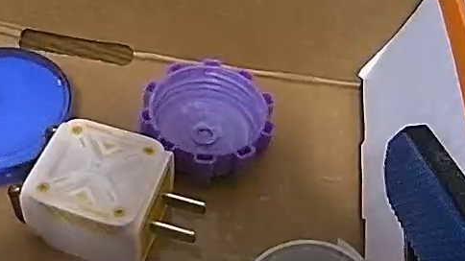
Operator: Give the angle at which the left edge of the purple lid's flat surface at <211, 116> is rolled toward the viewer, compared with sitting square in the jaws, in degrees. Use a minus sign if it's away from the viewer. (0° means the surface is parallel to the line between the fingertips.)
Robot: 1
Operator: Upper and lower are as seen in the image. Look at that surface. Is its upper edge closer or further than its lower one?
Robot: Further
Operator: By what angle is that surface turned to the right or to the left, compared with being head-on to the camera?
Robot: 4° right
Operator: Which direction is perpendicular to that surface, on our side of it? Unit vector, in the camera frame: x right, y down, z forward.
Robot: x=0.08, y=-0.63, z=-0.77
